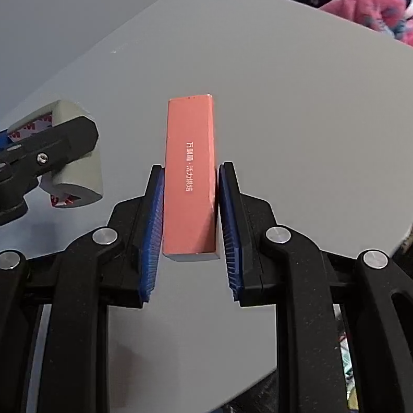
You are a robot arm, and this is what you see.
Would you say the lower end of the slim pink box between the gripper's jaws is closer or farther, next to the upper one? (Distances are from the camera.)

closer

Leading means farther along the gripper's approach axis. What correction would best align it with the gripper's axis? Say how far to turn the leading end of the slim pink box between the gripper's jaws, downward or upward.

turn it 38 degrees down

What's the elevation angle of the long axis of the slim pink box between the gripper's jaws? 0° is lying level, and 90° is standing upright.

7 degrees

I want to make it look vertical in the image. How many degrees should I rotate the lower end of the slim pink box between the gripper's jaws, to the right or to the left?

turn it 1 degree right

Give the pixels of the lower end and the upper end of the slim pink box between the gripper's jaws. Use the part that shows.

x=187, y=261 and x=191, y=94

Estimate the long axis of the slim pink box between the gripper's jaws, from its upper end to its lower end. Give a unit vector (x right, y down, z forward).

[0.01, 0.96, -0.29]

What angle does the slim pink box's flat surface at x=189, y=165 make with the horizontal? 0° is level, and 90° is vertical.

12 degrees

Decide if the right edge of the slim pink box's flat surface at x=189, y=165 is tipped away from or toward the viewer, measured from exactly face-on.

toward

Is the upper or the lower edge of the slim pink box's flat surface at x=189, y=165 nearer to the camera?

lower

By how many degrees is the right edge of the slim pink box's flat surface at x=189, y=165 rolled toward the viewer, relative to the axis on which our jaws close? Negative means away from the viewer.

11

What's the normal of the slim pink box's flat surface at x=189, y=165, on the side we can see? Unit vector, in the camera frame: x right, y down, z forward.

[-0.16, -0.28, -0.95]

